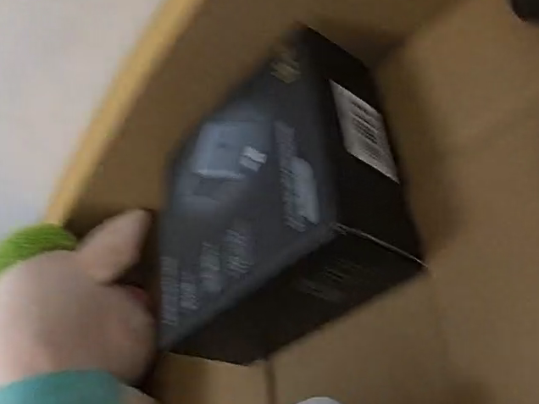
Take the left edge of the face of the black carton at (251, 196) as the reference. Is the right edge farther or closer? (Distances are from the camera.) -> Closer.
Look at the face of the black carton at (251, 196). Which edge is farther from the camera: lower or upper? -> Upper.
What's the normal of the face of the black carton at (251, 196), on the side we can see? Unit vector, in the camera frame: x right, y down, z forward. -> [-0.77, -0.33, -0.55]
